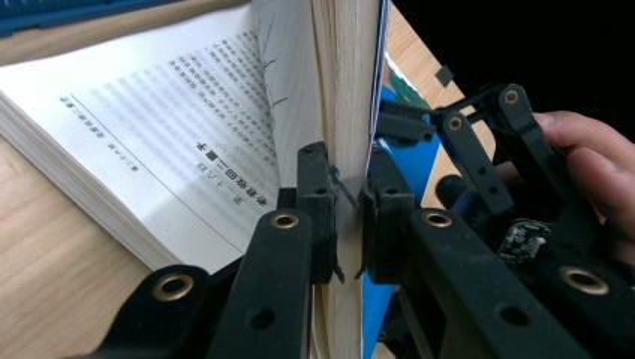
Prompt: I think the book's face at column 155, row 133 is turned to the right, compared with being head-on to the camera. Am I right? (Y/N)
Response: Y

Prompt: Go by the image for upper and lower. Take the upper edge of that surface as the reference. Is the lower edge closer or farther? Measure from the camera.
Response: closer

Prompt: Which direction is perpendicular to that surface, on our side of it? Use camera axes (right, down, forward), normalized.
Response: [0.55, -0.39, -0.74]

